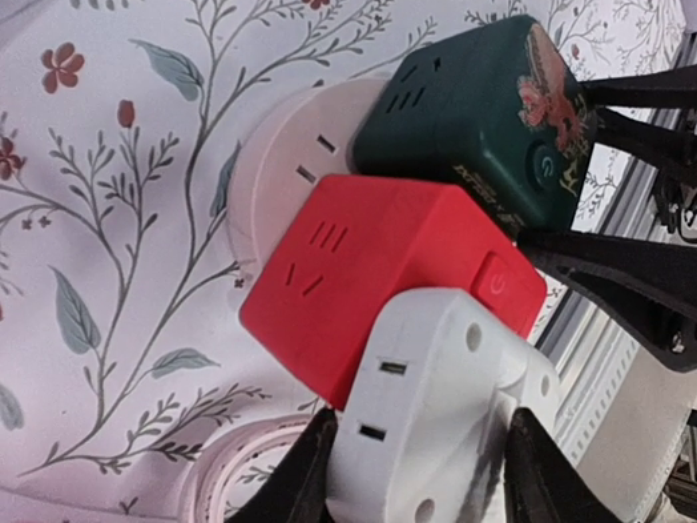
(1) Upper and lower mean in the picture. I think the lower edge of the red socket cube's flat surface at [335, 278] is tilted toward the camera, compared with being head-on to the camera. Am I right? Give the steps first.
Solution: Normal (right, down, forward): x=-0.68, y=-0.44, z=-0.58
Result: yes
